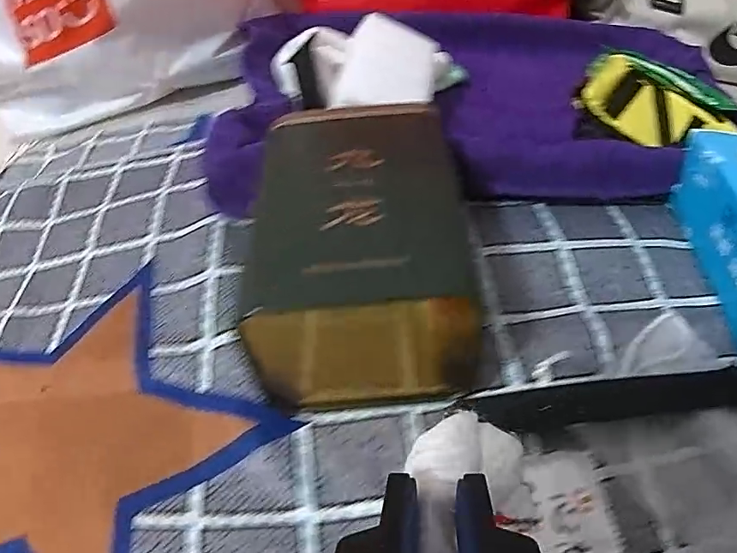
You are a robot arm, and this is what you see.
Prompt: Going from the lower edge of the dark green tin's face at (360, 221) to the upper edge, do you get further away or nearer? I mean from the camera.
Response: Further away.

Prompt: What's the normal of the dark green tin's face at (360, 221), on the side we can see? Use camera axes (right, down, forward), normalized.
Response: (-0.07, -0.68, -0.73)

